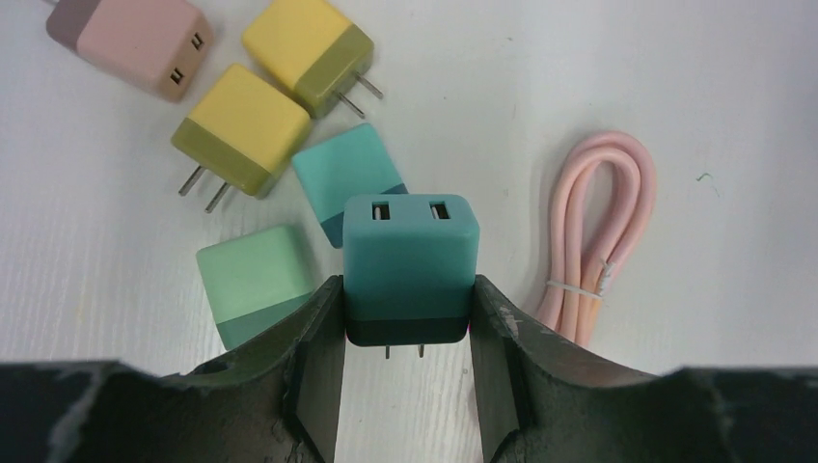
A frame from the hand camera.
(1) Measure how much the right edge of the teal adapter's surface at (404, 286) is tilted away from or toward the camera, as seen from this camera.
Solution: 5° away
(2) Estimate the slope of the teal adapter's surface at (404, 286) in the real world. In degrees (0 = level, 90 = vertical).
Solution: 28°
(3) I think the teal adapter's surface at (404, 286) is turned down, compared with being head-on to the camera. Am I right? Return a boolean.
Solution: true
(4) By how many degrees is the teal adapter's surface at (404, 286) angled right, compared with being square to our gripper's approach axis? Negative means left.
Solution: 6
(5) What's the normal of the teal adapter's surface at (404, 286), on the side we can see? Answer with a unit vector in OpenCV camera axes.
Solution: x=0.09, y=0.44, z=-0.90
